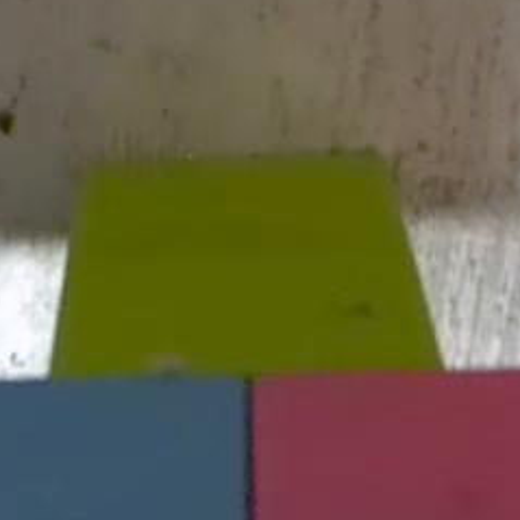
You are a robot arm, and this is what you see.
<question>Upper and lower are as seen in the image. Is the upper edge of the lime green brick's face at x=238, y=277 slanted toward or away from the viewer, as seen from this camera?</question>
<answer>Away</answer>
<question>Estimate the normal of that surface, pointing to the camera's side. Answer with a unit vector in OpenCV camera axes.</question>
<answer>x=-0.01, y=-0.84, z=-0.54</answer>
